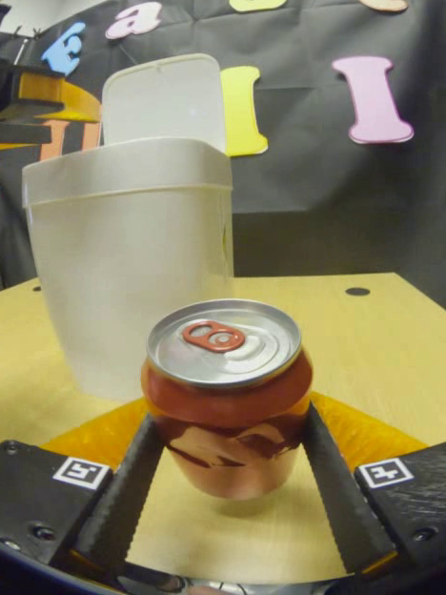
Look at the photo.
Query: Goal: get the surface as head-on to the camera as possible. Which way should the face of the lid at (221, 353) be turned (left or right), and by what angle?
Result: turn it right by 7°
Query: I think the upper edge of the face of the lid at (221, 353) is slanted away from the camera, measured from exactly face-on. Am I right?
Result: yep
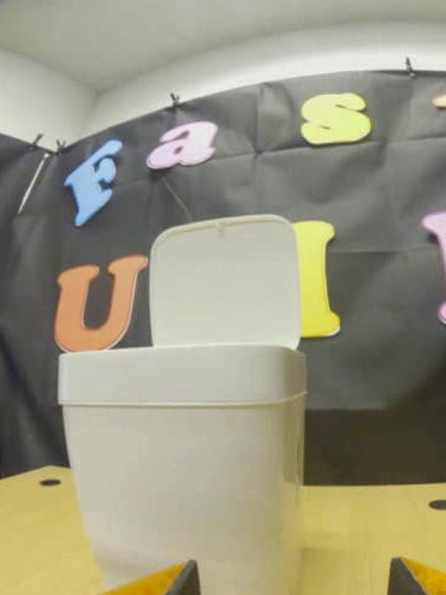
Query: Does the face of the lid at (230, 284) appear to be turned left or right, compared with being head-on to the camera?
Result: left
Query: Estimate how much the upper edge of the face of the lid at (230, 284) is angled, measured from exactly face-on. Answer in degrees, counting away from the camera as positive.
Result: 9
